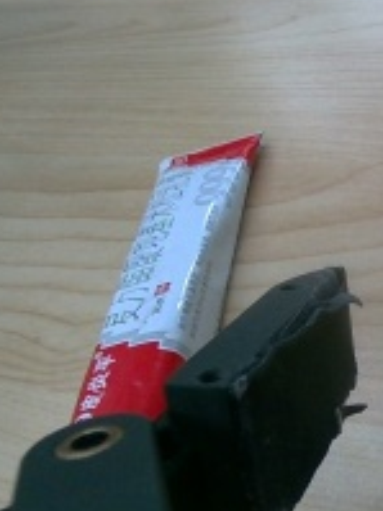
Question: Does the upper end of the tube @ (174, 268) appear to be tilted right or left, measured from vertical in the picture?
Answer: Right

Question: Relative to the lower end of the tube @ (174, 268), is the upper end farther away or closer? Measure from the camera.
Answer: Farther away

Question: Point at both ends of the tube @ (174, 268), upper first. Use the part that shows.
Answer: (225, 123) and (119, 426)

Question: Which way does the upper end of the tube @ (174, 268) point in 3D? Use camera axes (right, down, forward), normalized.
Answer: x=0.19, y=-0.68, z=0.71

